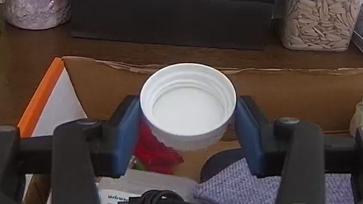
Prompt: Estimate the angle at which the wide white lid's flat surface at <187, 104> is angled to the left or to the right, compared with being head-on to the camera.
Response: left by 6°

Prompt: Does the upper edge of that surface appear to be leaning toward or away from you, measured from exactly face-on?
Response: away

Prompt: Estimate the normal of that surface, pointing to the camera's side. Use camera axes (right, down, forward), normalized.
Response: (-0.08, -0.68, -0.73)

